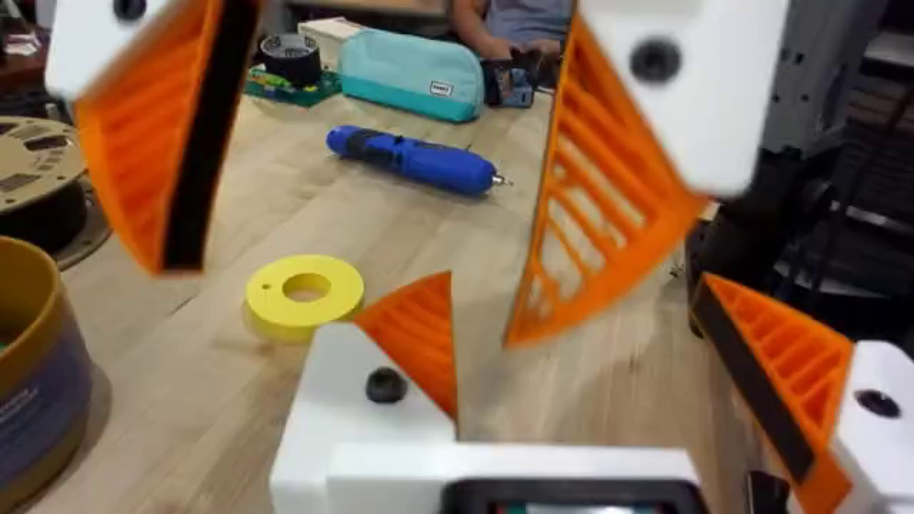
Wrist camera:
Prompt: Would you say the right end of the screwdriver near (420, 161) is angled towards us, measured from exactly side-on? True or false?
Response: true

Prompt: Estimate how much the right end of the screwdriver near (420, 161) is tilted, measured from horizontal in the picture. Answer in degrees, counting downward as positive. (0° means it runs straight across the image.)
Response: 16

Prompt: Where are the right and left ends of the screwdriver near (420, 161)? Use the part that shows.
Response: (510, 186) and (327, 134)

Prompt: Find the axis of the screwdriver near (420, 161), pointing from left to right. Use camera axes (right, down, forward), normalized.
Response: [0.91, 0.31, -0.28]

